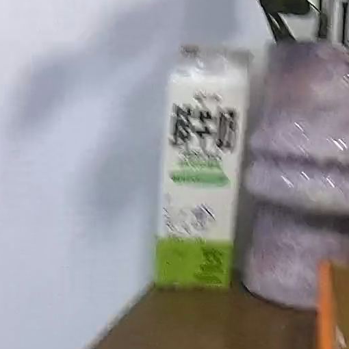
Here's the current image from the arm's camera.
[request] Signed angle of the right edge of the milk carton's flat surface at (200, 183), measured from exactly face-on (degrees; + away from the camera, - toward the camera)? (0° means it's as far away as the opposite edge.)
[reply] -3
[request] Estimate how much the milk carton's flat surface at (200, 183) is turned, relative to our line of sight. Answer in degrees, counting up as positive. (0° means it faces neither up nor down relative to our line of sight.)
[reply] -8
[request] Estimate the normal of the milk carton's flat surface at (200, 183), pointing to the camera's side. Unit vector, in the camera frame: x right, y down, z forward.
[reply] [-0.10, 0.13, -0.99]
